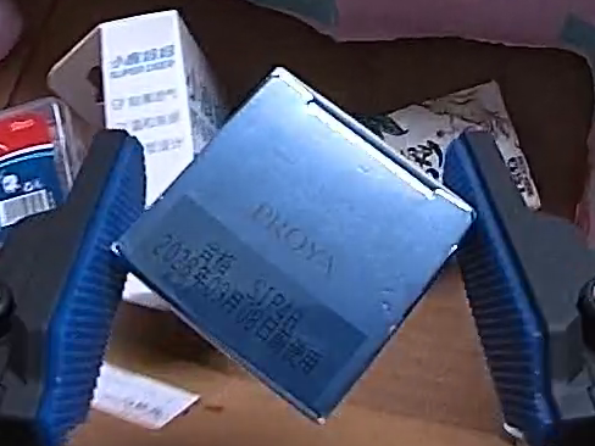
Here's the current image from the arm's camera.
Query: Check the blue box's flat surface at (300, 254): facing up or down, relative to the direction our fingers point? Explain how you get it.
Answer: Normal (right, down, forward): x=-0.05, y=-0.18, z=-0.98
Fingers: x=-0.01, y=-0.57, z=0.82
Result: Up
